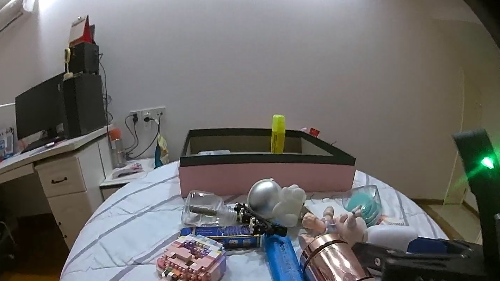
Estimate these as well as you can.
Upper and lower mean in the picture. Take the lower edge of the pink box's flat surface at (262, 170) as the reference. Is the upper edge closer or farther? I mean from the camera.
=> closer
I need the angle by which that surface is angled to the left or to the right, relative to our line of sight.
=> right by 16 degrees
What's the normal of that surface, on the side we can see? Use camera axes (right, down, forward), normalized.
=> x=0.21, y=0.15, z=-0.97
